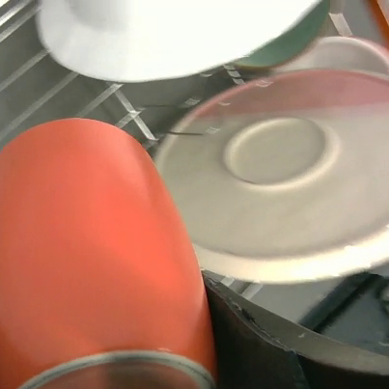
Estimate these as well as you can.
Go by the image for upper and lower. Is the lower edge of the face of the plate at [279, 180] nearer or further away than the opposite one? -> Nearer.
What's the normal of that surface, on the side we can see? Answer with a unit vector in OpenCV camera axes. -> (-0.25, -0.64, -0.73)
